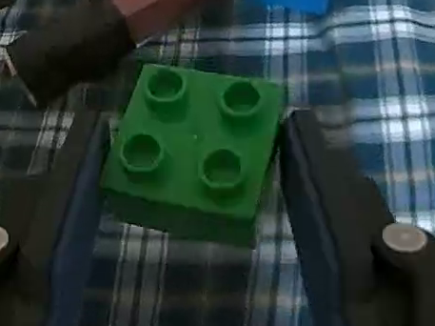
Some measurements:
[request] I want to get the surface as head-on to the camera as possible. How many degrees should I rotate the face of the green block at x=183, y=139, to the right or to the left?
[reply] turn it 5 deg right
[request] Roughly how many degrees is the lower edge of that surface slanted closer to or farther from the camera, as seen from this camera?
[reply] 26 deg closer
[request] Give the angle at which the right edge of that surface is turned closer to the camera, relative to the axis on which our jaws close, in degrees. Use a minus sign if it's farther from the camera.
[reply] 4
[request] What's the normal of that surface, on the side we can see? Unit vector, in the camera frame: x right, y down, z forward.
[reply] (-0.03, -0.40, -0.92)
